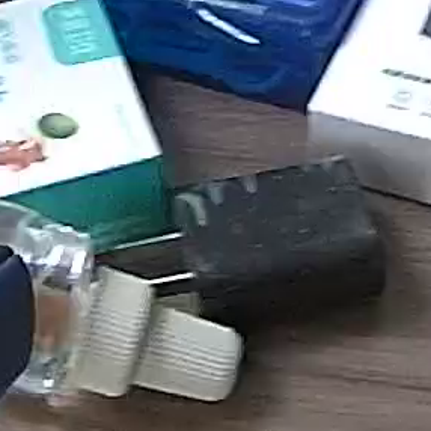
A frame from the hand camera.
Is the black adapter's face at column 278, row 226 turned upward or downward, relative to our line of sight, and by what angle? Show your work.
Normal (right, down, forward): x=-0.06, y=-0.64, z=-0.76
Result: 39 degrees up
